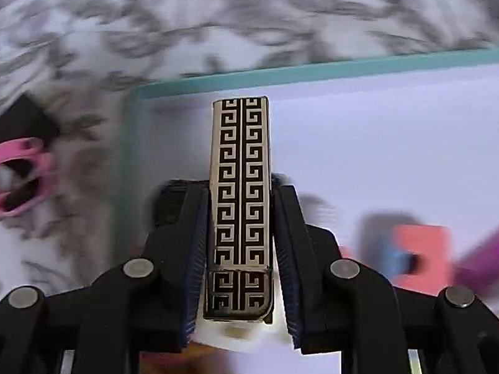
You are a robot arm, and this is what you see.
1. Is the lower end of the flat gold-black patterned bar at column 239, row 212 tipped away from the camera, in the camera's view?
nope
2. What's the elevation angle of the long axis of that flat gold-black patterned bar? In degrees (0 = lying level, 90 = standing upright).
0 degrees
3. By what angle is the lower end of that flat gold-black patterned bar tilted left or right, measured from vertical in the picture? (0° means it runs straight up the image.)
0 degrees
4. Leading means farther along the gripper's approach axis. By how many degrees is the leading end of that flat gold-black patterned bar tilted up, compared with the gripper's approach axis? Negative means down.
44
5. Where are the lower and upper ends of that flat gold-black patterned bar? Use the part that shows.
column 239, row 325 and column 239, row 97
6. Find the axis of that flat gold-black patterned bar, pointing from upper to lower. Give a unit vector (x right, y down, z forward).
x=0.01, y=0.95, z=-0.31
